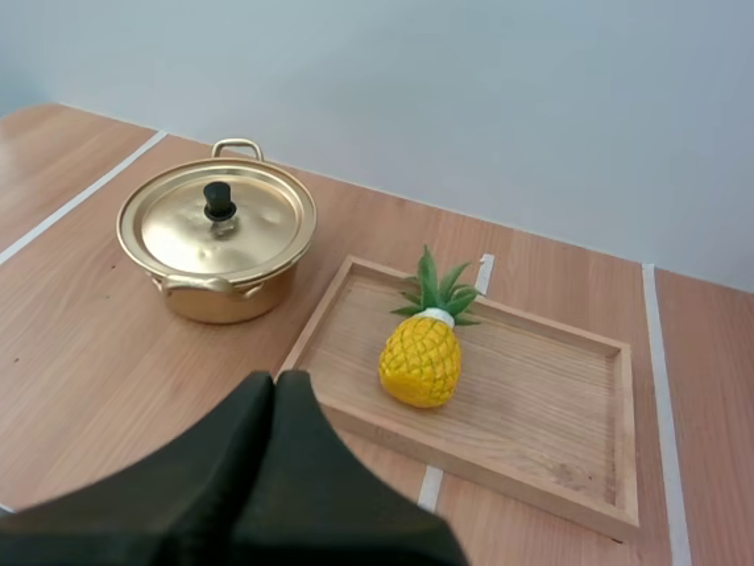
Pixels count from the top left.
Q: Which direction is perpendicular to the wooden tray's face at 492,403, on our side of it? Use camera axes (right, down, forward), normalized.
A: [0.11, -0.69, -0.71]
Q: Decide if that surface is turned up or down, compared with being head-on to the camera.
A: up
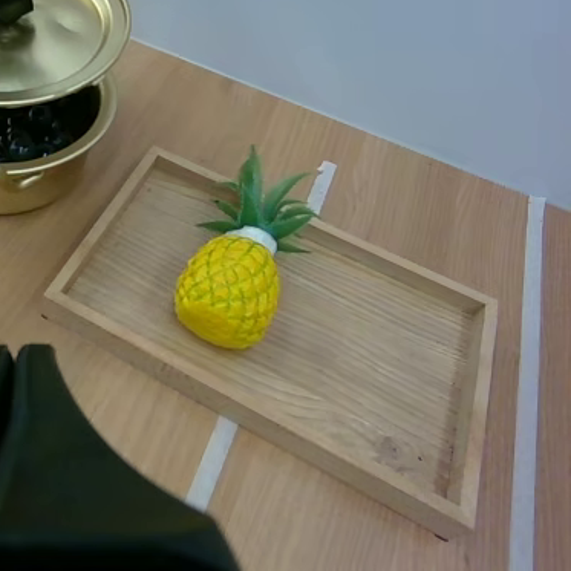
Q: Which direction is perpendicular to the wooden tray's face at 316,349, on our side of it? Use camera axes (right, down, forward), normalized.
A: [0.33, -0.53, -0.78]
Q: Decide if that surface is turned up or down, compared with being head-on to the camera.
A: up
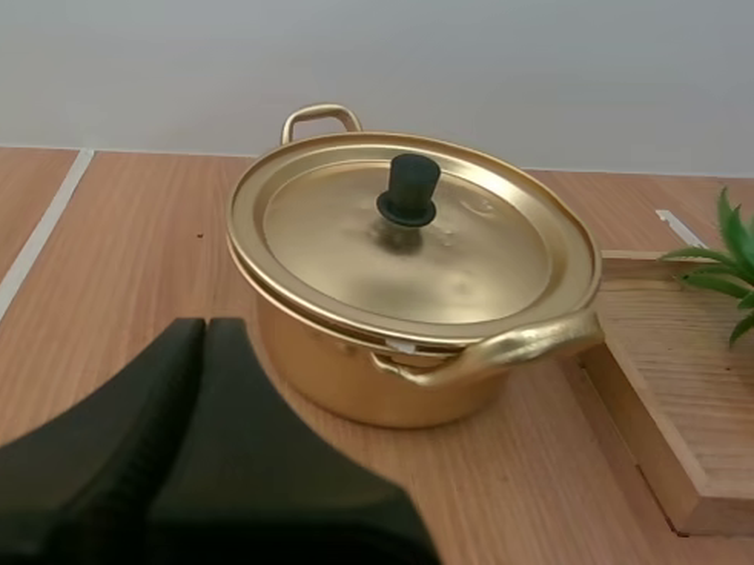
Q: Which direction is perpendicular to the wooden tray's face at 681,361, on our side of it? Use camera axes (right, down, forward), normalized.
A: [0.13, -0.77, -0.62]
